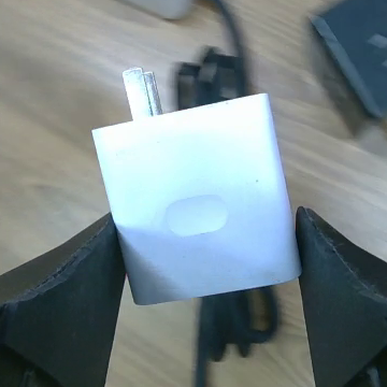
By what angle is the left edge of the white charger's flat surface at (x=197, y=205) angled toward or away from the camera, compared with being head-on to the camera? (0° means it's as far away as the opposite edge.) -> Away by 7 degrees.
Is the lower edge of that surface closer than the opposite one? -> Nope.
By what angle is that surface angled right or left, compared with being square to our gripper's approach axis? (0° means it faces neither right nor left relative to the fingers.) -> Left by 4 degrees.
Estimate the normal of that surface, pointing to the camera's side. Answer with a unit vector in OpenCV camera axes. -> [-0.14, 0.16, -0.98]
